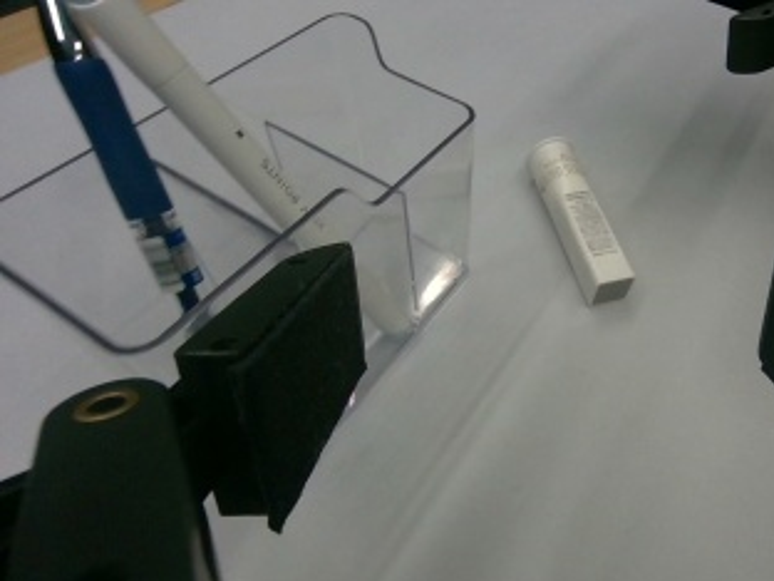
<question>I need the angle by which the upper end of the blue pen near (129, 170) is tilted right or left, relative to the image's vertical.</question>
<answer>Left by 26 deg.</answer>
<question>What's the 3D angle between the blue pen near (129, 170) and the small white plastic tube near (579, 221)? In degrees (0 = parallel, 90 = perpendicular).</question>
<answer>56 deg.</answer>
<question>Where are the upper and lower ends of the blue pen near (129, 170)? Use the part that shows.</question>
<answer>(43, 0) and (196, 306)</answer>
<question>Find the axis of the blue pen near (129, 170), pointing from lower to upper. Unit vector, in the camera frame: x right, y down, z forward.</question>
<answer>(-0.26, -0.88, -0.39)</answer>
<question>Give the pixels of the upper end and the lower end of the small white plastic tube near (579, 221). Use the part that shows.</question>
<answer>(544, 140) and (613, 300)</answer>
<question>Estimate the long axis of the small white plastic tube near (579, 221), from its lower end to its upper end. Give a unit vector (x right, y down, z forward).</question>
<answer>(-0.16, -0.83, 0.54)</answer>
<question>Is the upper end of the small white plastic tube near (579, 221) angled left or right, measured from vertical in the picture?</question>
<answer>Left.</answer>
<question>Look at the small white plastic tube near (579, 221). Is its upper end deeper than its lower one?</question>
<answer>Yes.</answer>
